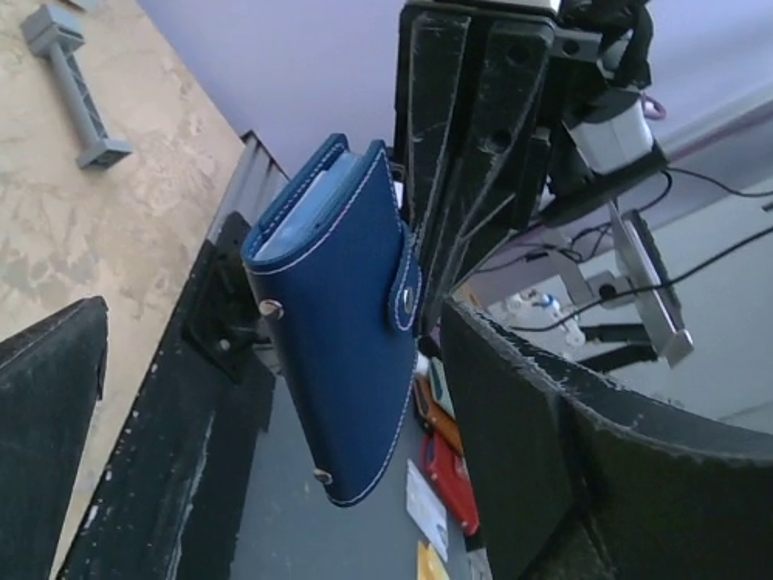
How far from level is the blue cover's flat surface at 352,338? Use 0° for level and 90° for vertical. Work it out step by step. Normal (right, down, forward): [0.87, 0.19, -0.46]
Up: [0.86, -0.43, -0.28]
Result: 38°
